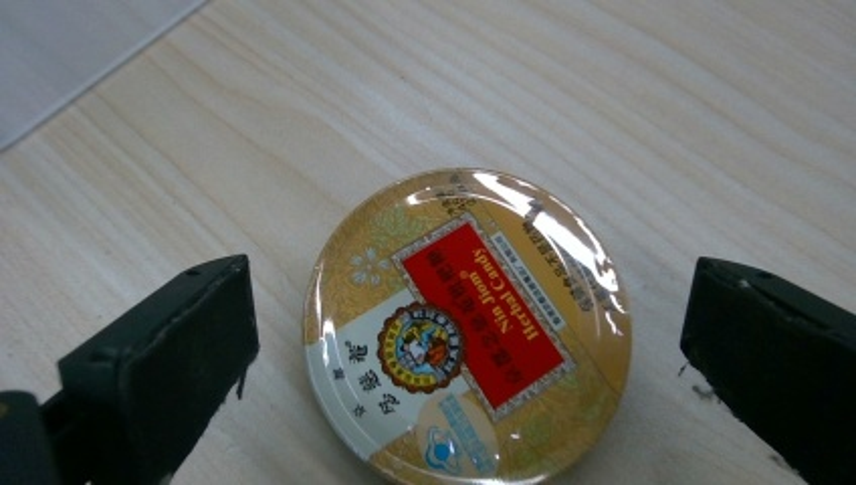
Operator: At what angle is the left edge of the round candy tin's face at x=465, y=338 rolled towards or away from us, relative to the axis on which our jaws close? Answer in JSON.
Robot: {"direction": "towards", "degrees": 1}
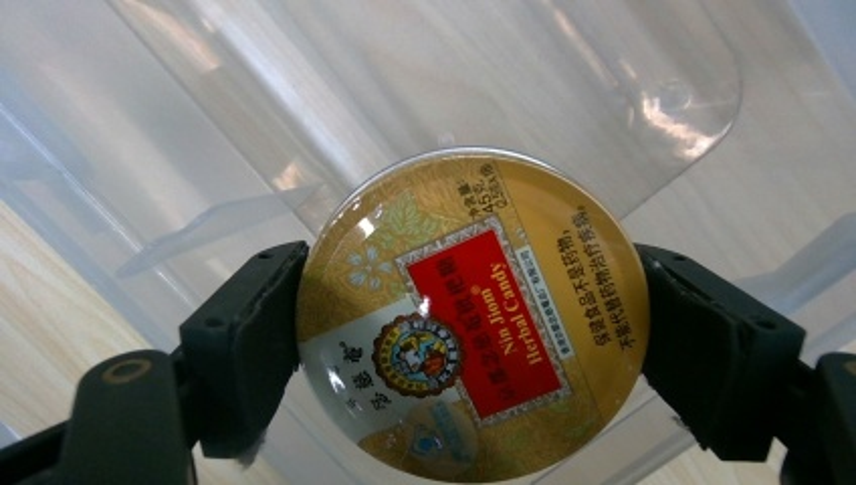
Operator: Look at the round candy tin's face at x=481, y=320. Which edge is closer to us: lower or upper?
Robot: upper
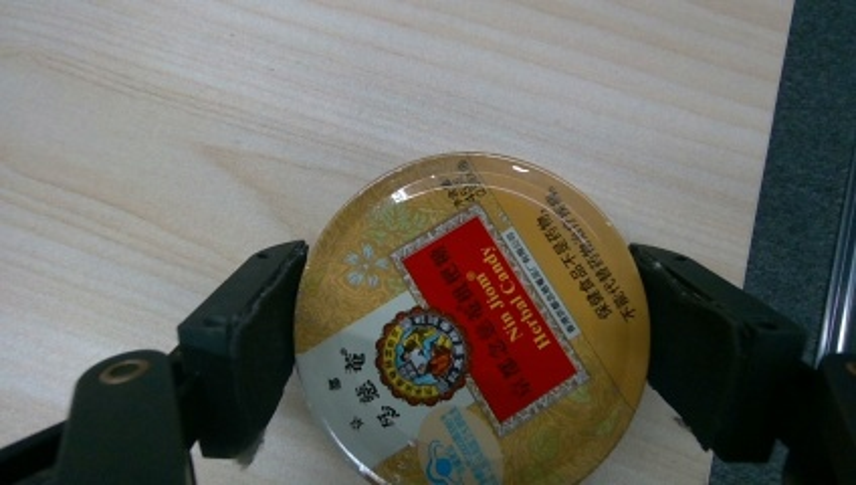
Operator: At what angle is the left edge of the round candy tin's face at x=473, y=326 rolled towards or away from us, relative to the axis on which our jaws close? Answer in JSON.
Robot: {"direction": "towards", "degrees": 2}
